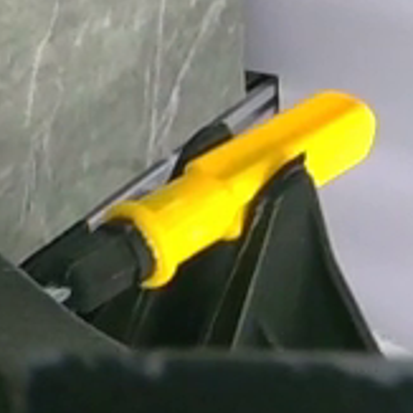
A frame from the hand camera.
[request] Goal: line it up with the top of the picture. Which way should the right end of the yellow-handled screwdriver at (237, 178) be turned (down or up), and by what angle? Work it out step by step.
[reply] Ends: right (363, 100); left (118, 252)
Result: Turn it down by 32 degrees
